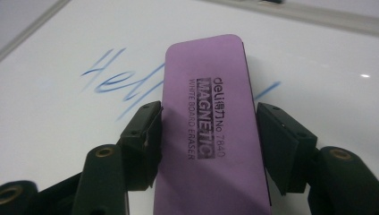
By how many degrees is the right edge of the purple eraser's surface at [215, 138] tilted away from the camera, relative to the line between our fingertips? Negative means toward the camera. -12
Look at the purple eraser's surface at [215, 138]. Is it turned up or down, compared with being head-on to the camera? Up
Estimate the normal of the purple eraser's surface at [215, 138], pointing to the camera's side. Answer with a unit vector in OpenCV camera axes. [-0.20, -0.41, -0.89]
